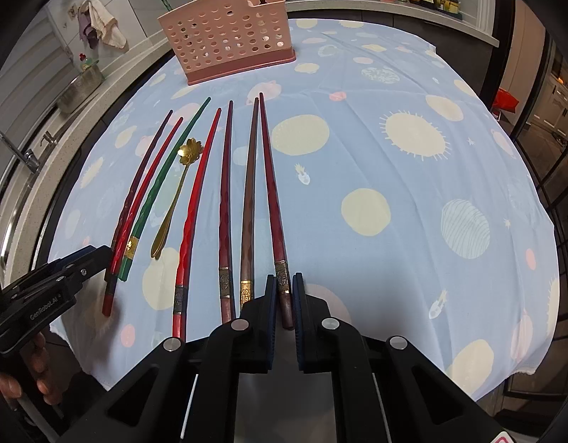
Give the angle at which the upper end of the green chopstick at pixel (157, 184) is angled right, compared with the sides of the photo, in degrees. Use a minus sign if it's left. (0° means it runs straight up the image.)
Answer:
26
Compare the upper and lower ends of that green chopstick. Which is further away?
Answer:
Upper.
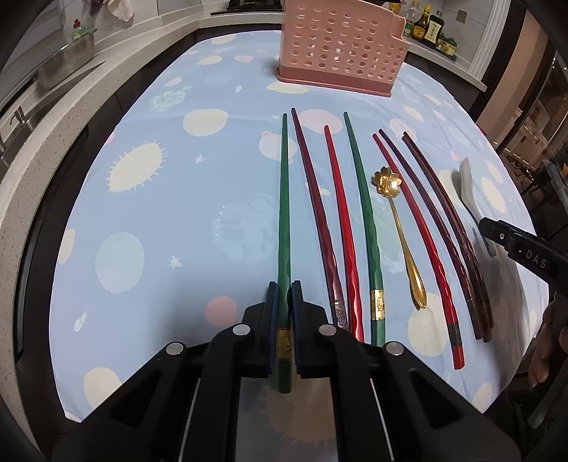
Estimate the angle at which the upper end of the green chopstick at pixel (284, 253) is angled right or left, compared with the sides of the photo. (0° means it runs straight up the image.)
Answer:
0 deg.
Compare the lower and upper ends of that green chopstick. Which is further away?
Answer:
Upper.
